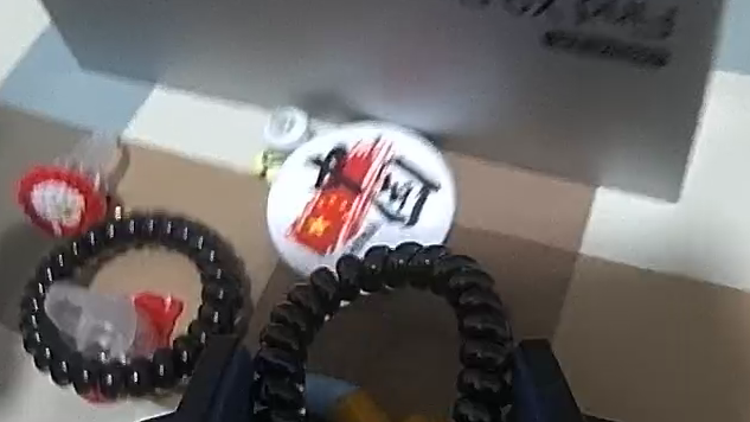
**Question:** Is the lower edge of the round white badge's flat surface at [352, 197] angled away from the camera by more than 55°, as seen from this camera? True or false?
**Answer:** false

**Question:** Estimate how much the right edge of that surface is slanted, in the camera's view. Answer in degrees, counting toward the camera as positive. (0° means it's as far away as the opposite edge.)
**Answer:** 10

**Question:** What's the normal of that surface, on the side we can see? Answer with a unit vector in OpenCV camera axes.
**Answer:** (-0.13, -0.50, -0.86)

